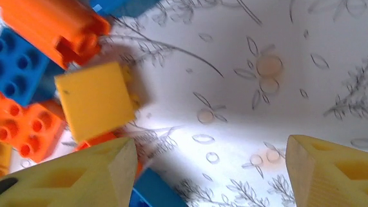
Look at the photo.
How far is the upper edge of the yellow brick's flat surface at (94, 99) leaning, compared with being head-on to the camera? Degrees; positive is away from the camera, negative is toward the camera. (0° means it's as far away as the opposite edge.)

-1

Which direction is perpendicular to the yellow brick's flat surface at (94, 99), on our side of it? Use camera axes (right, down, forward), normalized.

x=0.41, y=0.03, z=-0.91

